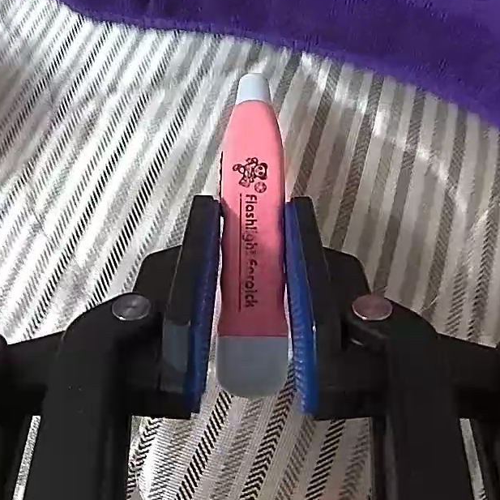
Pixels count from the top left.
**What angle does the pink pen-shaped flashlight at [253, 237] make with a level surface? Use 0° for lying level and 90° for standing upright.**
5°

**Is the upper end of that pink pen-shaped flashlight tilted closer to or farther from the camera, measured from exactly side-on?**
farther from the camera

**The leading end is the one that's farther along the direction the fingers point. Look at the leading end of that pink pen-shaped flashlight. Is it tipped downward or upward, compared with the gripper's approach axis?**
upward

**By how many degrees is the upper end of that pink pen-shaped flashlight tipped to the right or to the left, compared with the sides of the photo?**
0°

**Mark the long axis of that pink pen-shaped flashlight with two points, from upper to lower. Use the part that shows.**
[253, 74] and [253, 398]

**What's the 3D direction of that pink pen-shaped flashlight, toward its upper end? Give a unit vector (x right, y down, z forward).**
x=0.00, y=-0.98, z=0.21

